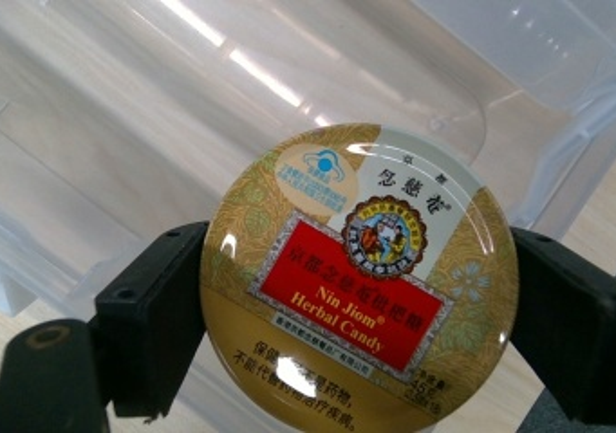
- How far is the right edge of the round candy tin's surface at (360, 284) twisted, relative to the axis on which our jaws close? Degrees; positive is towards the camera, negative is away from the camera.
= 2
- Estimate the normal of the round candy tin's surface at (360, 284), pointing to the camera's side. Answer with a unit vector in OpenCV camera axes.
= [-0.03, 0.00, -1.00]
